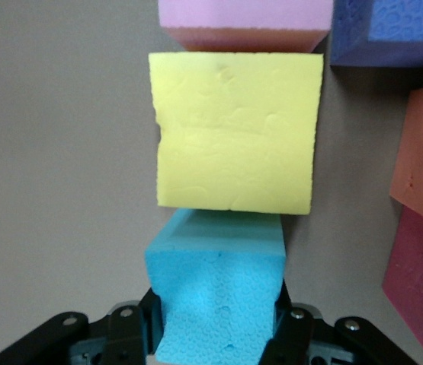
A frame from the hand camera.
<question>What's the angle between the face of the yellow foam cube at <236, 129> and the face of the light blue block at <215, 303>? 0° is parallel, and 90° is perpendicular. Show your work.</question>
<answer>Normal (right, down, forward): [-0.17, 0.23, -0.96]
Other normal: [-0.16, 0.21, -0.97]
Result: 2°.</answer>
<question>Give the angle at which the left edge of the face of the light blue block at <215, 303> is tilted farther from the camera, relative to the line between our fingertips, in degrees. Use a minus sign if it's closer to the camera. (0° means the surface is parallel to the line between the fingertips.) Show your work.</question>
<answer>Normal (right, down, forward): [-0.16, 0.21, -0.97]
Line between the fingertips: [1.00, -0.02, -0.10]
Result: 4</answer>
